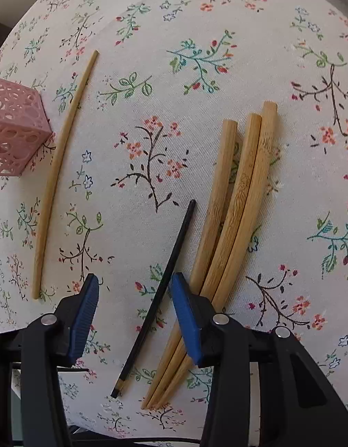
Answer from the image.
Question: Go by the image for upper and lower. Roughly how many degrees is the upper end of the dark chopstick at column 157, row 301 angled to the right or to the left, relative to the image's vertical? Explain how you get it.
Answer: Ends: upper column 193, row 199; lower column 113, row 397
Result: 22° to the right

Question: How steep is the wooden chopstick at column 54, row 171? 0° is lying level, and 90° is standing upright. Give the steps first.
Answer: Ends: upper column 96, row 50; lower column 35, row 299
Axis, lower to upper (right, down, forward): x=0.35, y=-0.91, z=-0.22
Up: x=-0.33, y=0.10, z=-0.94
Result: 0°

